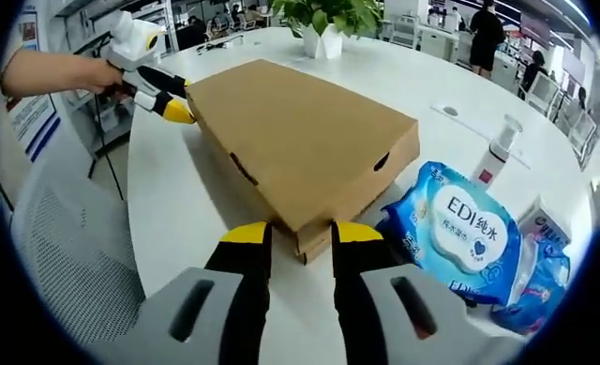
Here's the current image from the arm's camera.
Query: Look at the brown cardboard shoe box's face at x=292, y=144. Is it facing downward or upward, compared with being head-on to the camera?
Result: up
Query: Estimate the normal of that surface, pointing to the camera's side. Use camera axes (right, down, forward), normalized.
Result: x=-0.07, y=-0.61, z=-0.79
